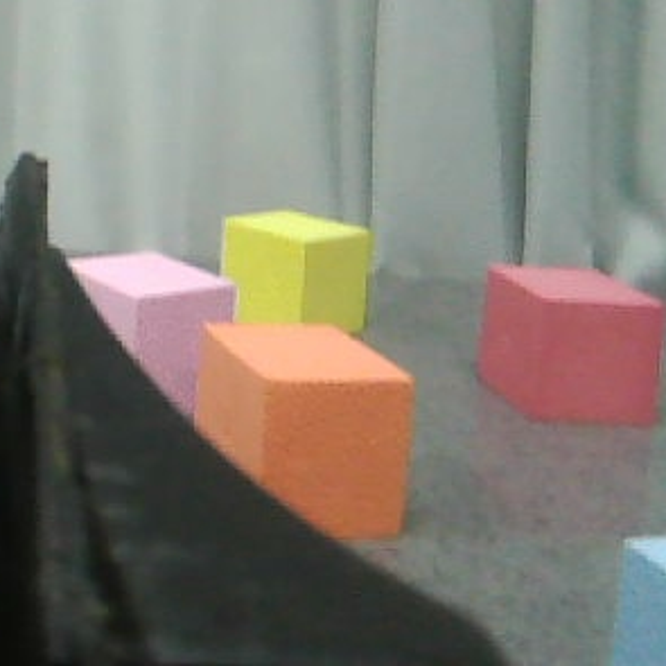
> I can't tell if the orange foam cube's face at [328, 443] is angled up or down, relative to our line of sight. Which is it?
down
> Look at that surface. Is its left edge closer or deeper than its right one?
closer
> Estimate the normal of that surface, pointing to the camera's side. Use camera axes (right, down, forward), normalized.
(0.46, 0.30, -0.84)
